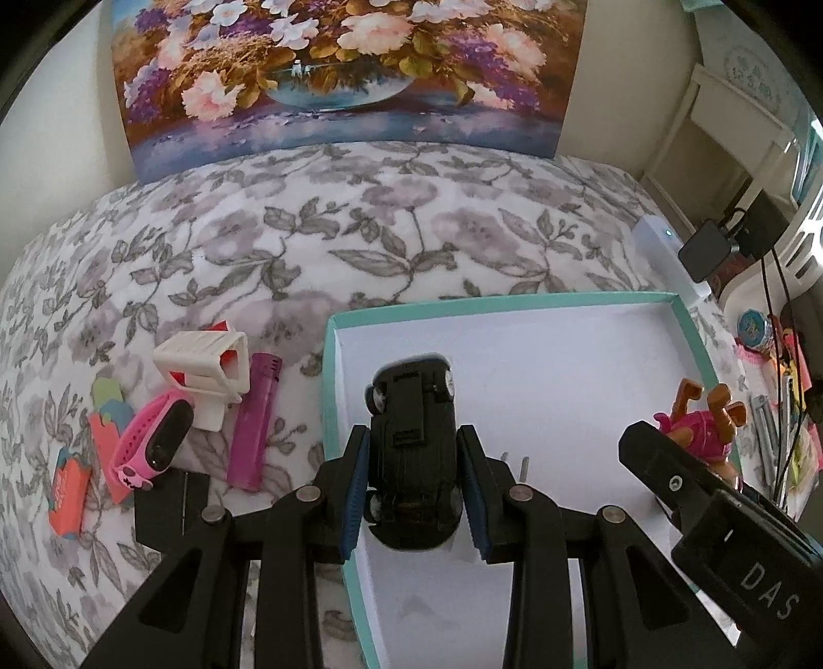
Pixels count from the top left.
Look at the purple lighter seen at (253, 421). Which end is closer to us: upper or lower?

lower

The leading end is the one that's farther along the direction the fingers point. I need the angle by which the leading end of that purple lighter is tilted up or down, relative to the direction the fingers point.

49 degrees up

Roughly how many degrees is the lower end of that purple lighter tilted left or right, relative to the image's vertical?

12 degrees left

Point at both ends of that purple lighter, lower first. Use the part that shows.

(241, 489) and (269, 353)

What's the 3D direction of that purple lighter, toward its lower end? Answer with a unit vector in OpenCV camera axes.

(-0.08, 0.87, -0.49)

